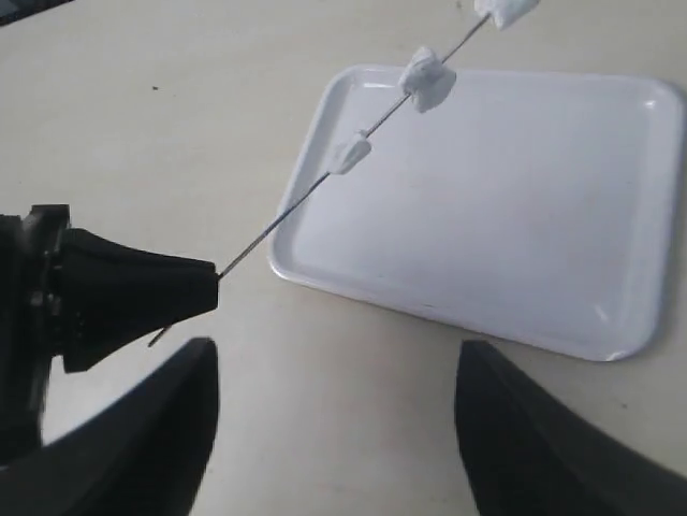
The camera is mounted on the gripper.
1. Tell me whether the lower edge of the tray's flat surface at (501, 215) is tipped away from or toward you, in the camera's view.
toward
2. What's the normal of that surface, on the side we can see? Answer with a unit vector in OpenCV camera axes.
[-0.37, -0.36, -0.86]
